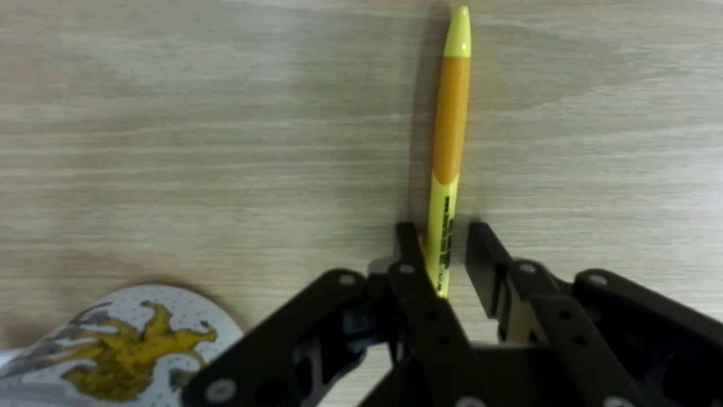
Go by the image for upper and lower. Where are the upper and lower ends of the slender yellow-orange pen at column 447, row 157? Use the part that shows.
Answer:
column 460, row 5 and column 435, row 296
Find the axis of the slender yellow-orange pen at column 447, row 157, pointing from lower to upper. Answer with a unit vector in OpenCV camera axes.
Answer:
x=0.02, y=-0.95, z=-0.31
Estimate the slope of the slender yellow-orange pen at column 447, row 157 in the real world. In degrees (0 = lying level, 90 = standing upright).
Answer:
2 deg
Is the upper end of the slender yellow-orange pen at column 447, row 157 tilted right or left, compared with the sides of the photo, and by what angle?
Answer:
5 deg right
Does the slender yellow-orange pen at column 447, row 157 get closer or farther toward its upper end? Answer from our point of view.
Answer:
closer
